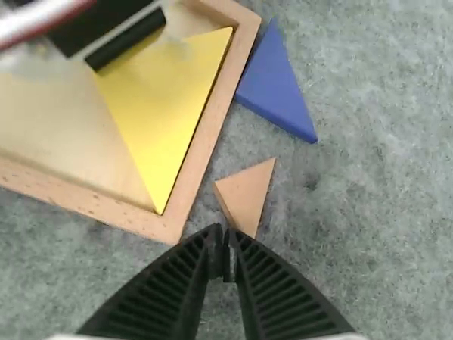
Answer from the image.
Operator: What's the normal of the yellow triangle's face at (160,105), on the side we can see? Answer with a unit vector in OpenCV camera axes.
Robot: (0.27, -0.18, -0.95)
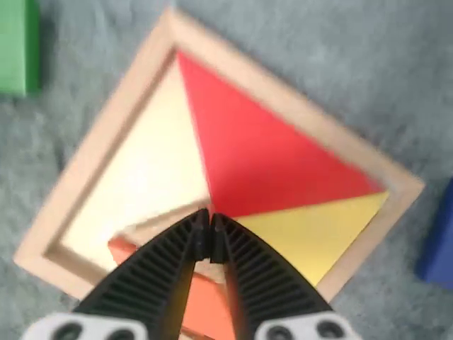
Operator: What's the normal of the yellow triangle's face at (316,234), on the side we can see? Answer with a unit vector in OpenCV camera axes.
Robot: (-0.03, 0.21, -0.98)
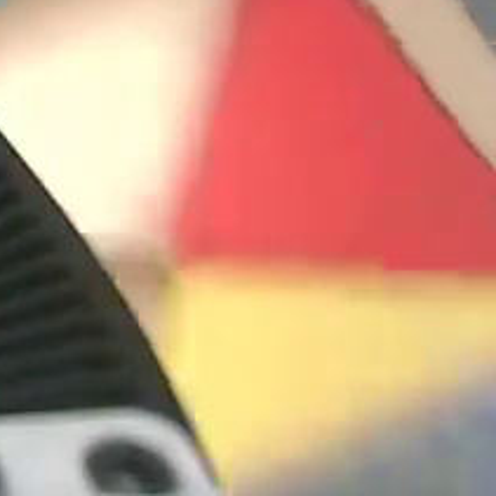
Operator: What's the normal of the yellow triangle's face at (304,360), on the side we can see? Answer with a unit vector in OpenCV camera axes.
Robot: (0.24, 0.60, -0.76)
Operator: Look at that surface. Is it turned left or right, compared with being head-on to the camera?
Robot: Right.
